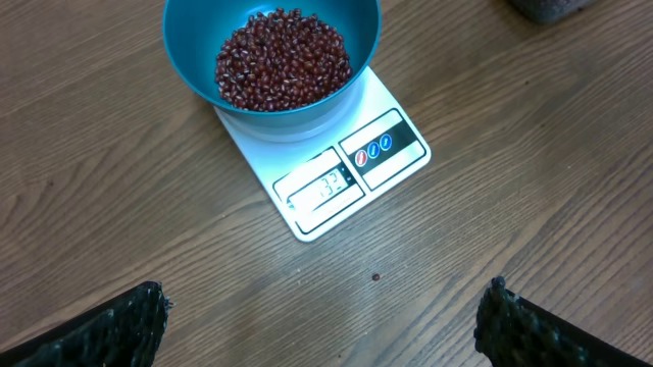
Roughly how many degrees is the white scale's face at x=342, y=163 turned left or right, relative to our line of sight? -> 6° right
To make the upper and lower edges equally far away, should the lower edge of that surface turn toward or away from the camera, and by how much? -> turn it 14° away from the camera
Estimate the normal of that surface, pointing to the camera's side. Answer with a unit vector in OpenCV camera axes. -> x=0.06, y=-0.18, z=-0.98
